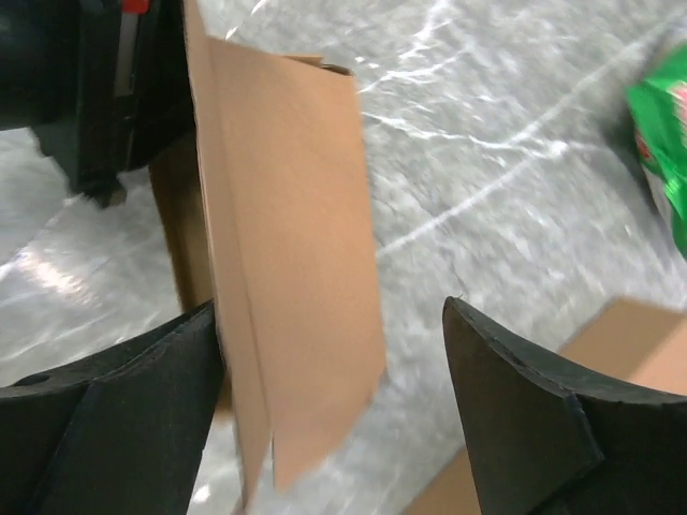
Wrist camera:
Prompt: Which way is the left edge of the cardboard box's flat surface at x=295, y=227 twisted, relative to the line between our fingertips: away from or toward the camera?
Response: toward the camera

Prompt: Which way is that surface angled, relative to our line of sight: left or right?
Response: right

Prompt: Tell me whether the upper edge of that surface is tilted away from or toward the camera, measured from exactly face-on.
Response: away from the camera

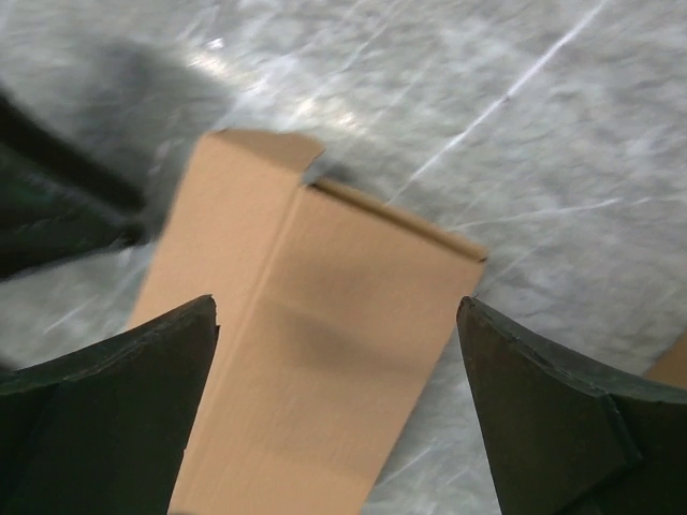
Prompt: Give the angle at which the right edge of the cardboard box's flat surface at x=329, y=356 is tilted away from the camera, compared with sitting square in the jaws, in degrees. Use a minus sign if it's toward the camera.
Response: 6

